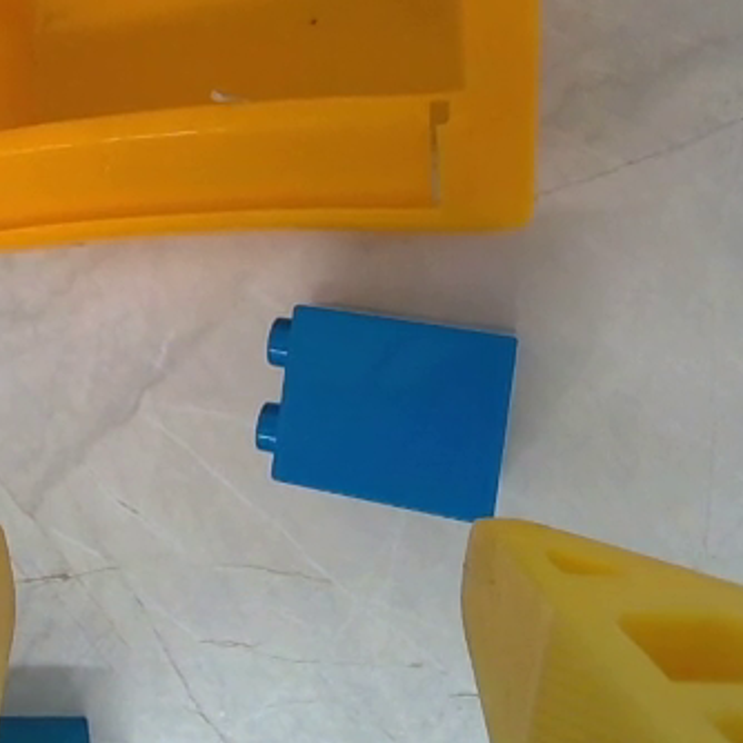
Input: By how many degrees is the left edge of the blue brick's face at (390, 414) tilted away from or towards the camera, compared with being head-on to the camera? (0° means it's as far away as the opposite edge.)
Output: away by 7°
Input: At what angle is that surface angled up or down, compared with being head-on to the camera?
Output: down by 8°
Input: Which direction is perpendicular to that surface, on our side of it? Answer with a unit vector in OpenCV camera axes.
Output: (-0.14, 0.09, -0.99)
